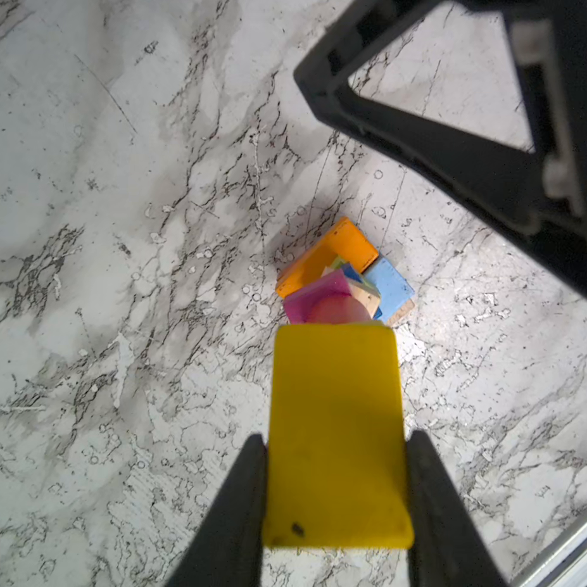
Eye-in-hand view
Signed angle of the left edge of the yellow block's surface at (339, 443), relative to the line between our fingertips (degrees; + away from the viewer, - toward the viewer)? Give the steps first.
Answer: Normal (right, down, forward): (-0.07, -0.45, -0.89)
Line between the fingertips: (1.00, 0.00, -0.07)
Result: 1
